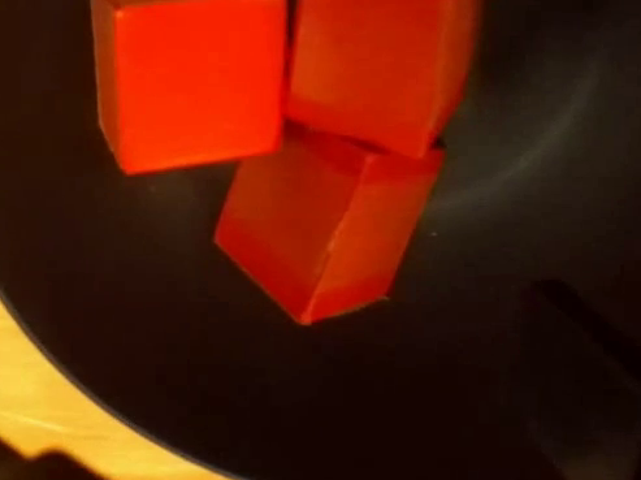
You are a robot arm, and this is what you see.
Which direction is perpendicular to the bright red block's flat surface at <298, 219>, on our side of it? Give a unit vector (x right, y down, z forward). x=-0.70, y=0.05, z=-0.71
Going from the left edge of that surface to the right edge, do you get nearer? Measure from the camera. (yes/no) Yes.
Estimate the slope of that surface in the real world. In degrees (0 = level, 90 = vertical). 49 degrees.
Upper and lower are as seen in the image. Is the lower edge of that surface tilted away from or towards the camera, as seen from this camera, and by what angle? Away by 3 degrees.
